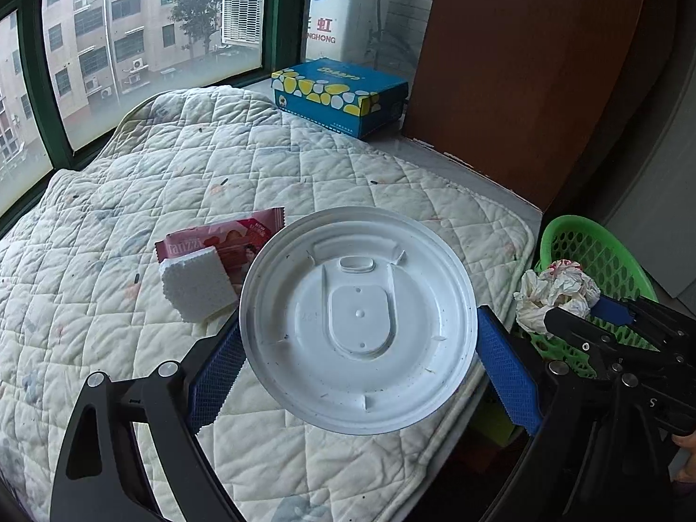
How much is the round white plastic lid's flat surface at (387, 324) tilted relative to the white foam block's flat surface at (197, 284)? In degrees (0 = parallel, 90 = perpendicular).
59°.
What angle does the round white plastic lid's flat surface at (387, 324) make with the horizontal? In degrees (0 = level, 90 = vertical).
11°.
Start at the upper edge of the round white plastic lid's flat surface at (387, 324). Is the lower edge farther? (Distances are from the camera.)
No.
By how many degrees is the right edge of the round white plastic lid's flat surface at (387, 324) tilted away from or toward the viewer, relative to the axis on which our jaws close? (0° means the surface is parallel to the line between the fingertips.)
Toward by 1°.
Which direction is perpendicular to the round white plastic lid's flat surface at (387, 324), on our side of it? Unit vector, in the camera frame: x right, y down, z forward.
[-0.04, -0.45, -0.89]
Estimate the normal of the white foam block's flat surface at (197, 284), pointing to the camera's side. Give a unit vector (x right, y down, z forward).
[0.55, 0.32, -0.77]
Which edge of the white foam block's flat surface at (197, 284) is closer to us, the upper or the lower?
Upper.
